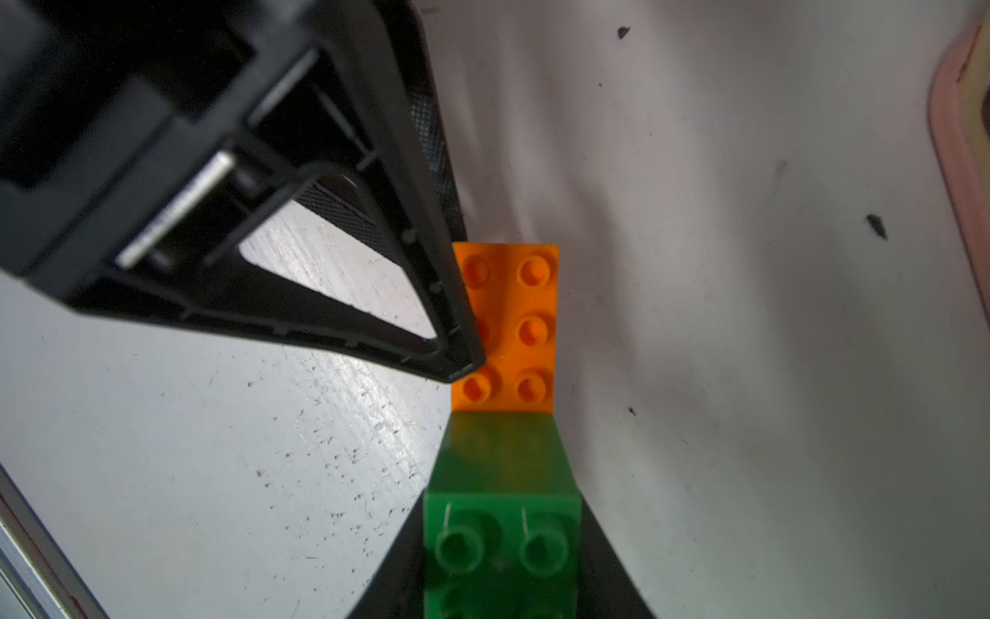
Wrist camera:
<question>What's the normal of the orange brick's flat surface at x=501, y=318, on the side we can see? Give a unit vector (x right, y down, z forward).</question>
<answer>x=0.01, y=0.10, z=-1.00</answer>
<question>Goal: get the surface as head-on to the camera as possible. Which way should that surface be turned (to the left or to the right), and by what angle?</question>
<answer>turn it 1 deg to the left</answer>
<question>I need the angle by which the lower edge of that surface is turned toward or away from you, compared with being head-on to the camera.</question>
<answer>7 deg away from me</answer>
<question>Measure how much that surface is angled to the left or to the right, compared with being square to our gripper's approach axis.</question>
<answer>1 deg to the right</answer>
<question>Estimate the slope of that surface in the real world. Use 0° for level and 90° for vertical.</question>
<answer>5 deg</answer>
